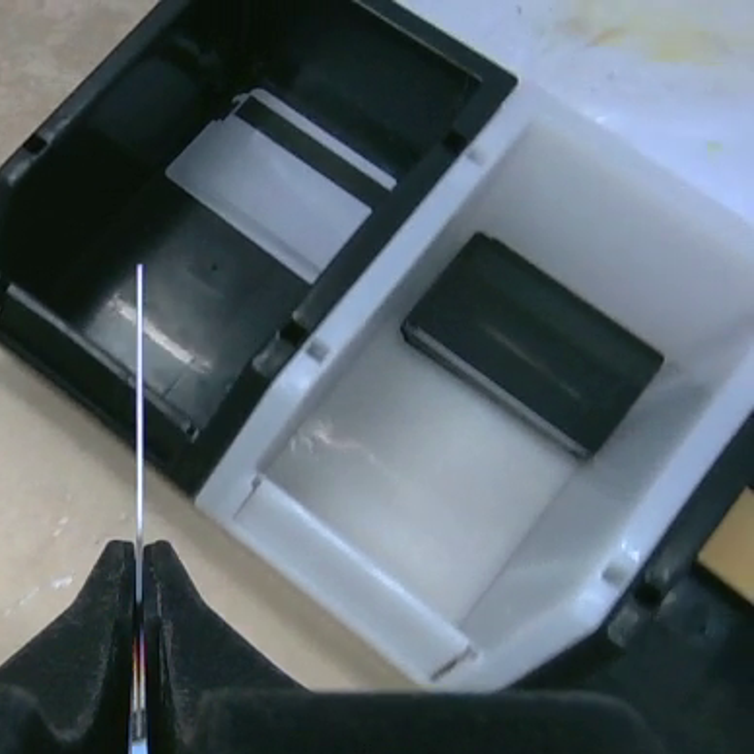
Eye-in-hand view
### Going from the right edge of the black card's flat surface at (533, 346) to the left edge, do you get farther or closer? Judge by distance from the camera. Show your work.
Normal (right, down, forward): x=0.22, y=-0.30, z=-0.93
Result: Closer.

